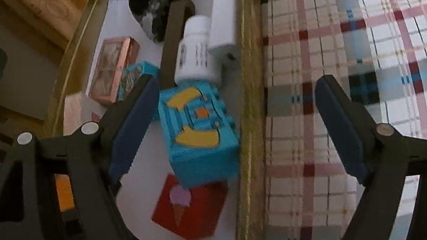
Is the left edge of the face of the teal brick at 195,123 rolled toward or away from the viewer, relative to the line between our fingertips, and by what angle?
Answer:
5 degrees away.
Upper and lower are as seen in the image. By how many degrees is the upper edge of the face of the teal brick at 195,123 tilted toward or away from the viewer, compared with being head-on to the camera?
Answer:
43 degrees away.
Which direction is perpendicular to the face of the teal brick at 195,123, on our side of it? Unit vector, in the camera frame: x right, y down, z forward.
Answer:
[-0.13, -0.68, -0.72]
